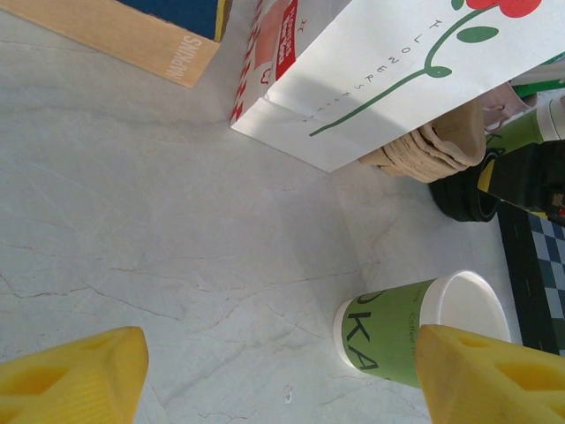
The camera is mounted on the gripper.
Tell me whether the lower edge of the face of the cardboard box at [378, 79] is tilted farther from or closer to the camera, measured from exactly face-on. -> Farther.
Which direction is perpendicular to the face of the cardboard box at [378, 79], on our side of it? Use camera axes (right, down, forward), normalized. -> (-0.13, 0.92, -0.37)
